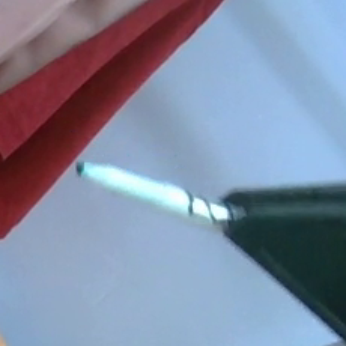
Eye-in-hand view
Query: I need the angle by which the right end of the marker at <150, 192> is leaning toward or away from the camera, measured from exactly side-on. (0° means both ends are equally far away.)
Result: 21° away
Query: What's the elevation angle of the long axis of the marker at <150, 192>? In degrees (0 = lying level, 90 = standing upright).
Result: 34°
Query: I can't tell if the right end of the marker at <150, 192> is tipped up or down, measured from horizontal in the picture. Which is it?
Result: Down
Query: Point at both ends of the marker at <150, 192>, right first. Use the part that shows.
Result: <232, 222> and <76, 165>
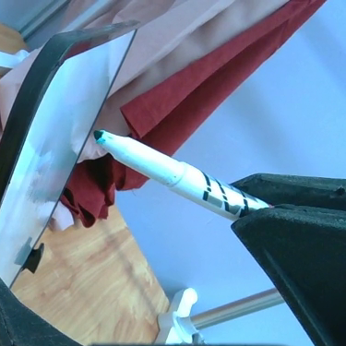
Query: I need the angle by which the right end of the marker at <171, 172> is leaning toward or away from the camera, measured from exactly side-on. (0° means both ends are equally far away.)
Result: 28° away
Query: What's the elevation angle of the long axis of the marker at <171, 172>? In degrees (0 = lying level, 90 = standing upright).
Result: 24°
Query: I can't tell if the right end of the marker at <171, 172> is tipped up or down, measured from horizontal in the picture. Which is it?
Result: Down
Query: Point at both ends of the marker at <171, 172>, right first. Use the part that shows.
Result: <261, 217> and <93, 134>
